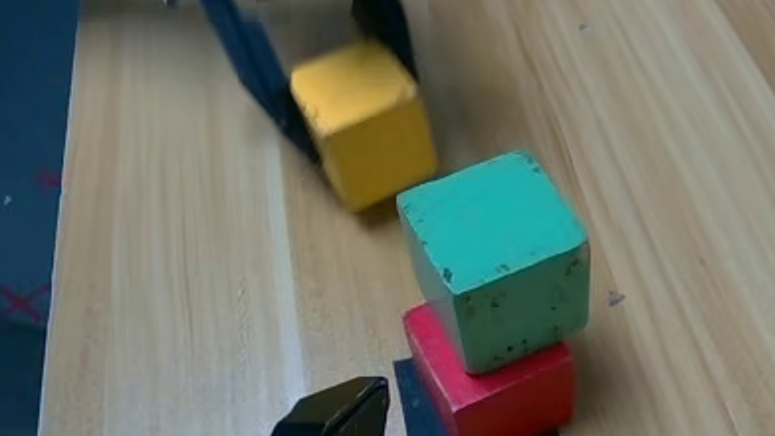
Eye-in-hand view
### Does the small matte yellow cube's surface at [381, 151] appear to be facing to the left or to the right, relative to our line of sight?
to the right

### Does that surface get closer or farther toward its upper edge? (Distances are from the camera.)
closer

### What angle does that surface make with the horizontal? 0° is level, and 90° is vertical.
86 degrees

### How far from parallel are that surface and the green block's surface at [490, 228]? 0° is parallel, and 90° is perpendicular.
88 degrees

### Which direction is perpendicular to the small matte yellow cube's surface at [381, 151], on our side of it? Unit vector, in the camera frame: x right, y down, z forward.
[0.38, 0.55, -0.74]

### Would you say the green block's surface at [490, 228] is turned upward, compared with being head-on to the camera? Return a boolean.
true

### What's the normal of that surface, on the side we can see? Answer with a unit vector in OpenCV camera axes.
[-0.21, -0.70, -0.68]

